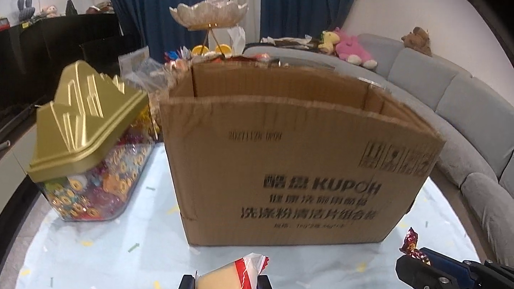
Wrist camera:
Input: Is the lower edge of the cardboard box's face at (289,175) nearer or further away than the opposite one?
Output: Further away.
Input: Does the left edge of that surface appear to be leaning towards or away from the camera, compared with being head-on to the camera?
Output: Towards.
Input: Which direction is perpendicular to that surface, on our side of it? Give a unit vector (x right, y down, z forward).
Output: (0.09, 0.51, -0.86)
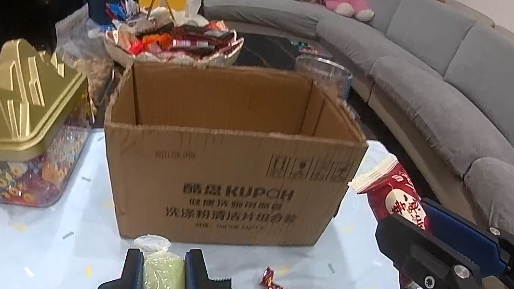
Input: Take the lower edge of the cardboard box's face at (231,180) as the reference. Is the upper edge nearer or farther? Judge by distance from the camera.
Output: Nearer.
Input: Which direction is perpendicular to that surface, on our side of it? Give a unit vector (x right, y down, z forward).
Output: (0.15, 0.60, -0.79)
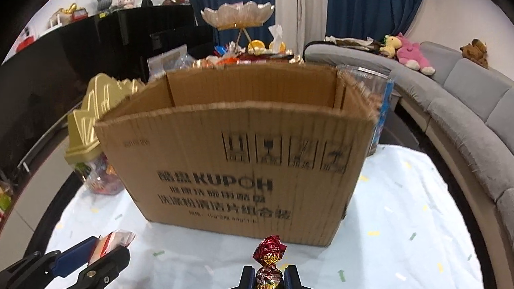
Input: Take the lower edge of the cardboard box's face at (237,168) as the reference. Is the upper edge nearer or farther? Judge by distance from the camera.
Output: Nearer.
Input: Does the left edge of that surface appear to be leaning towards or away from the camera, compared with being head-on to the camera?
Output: Away.
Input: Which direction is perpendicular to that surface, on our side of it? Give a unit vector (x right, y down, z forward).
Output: (-0.21, 0.55, -0.81)
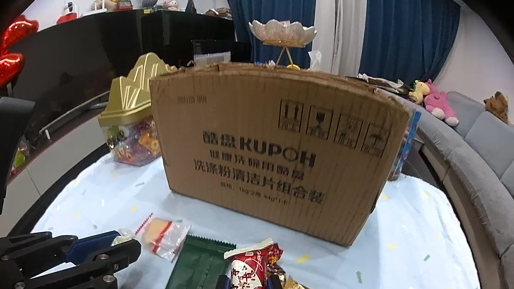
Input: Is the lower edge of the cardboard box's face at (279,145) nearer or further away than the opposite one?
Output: Further away.
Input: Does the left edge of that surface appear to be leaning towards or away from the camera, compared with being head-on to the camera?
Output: Away.
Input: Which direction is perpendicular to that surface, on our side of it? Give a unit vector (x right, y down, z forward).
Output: (-0.37, 0.40, -0.84)
